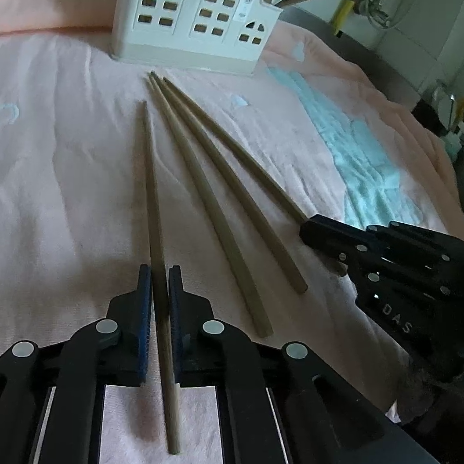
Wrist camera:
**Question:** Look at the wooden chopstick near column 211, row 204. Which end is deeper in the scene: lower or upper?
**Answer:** upper

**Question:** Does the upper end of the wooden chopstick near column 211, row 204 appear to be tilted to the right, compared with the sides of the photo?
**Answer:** no

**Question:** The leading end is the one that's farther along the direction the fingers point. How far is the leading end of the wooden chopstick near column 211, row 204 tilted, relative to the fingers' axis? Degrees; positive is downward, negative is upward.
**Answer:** -42

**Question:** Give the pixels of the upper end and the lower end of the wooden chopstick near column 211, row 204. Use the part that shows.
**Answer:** column 148, row 74 and column 266, row 336

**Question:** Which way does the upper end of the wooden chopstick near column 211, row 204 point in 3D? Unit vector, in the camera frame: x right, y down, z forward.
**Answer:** (-0.39, -0.85, 0.34)

